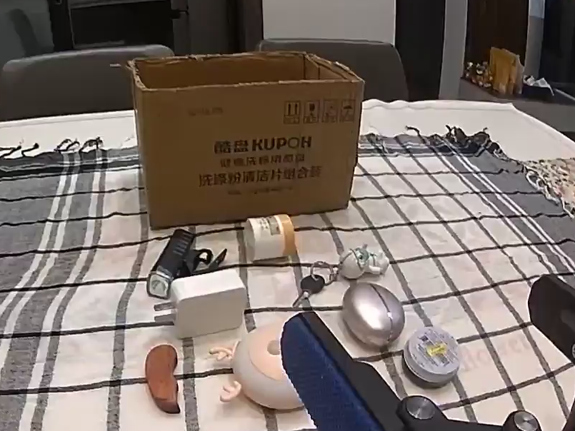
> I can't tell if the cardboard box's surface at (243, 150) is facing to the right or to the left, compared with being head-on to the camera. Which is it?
Right.
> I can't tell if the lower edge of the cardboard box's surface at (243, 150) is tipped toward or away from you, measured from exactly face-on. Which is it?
Away.
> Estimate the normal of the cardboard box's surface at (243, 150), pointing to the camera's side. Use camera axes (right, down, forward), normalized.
[0.33, 0.54, -0.77]
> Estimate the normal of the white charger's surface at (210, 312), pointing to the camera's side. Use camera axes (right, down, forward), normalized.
[0.44, 0.48, -0.76]
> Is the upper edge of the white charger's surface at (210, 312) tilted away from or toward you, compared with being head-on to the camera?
Toward.
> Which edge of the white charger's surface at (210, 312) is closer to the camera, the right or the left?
Left.
